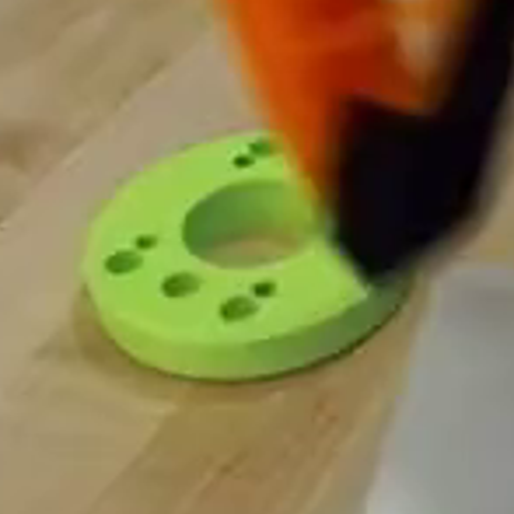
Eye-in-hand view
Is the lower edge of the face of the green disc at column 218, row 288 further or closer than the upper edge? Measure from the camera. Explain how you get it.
Normal (right, down, forward): x=-0.13, y=-0.72, z=-0.69
Result: closer

